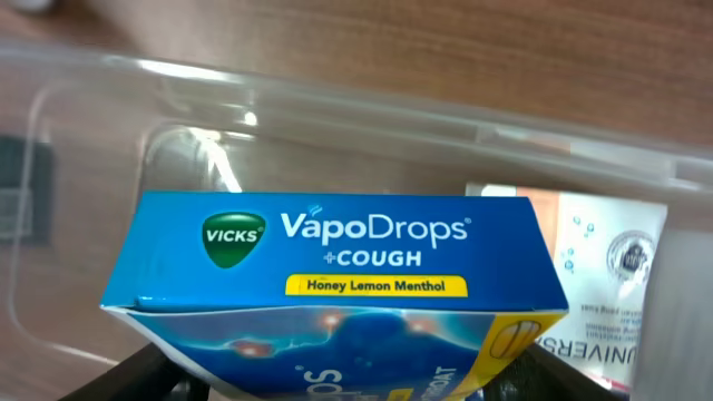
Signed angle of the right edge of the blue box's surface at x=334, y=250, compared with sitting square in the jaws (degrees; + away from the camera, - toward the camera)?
0

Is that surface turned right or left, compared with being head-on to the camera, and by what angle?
3° left

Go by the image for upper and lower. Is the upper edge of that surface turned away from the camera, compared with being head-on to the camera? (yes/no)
yes

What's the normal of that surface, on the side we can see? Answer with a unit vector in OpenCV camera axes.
x=0.00, y=-0.58, z=-0.81

